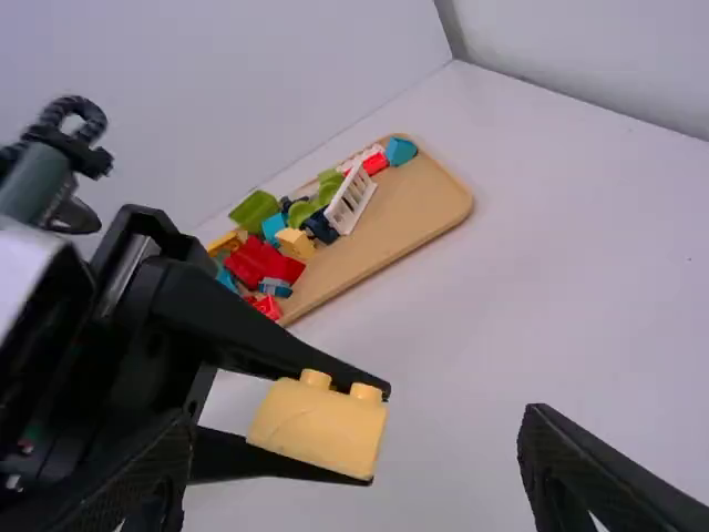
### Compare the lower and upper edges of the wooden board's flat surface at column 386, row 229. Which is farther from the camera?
Upper.

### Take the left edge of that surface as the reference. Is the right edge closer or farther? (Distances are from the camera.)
Closer.

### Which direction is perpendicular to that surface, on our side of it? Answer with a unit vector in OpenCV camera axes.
x=-0.45, y=-0.67, z=-0.59

